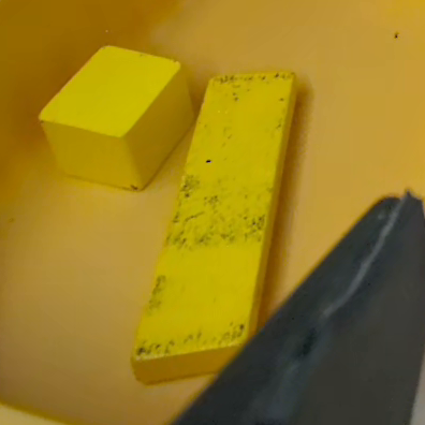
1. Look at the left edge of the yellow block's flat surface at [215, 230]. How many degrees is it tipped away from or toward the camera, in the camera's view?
Away by 11°.
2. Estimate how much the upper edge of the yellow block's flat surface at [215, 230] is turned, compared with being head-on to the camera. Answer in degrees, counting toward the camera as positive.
-29
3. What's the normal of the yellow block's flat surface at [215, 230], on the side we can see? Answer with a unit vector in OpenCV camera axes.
(-0.17, -0.49, -0.86)
